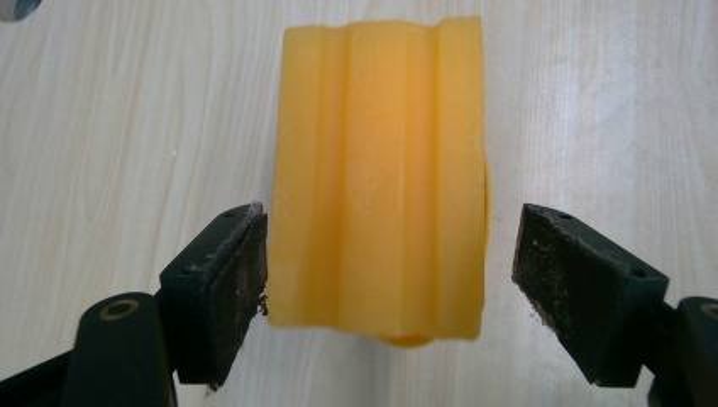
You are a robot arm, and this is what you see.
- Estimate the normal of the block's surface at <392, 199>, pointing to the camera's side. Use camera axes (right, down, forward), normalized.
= [-0.12, -0.11, -0.99]
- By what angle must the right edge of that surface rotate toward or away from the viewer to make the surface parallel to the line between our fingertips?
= Turn it 7 deg away from the viewer.
